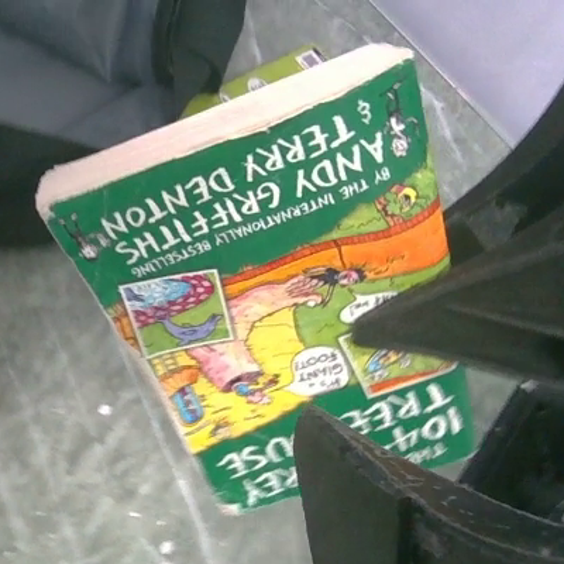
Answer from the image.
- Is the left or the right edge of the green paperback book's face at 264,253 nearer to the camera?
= Left
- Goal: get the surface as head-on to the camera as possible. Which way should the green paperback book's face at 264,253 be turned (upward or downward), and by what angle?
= Turn it up by 35°
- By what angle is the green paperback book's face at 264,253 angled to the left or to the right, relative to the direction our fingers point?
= Right by 4°
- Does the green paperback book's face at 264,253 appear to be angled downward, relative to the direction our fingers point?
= No
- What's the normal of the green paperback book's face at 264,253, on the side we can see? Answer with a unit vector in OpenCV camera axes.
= x=0.22, y=0.60, z=-0.77
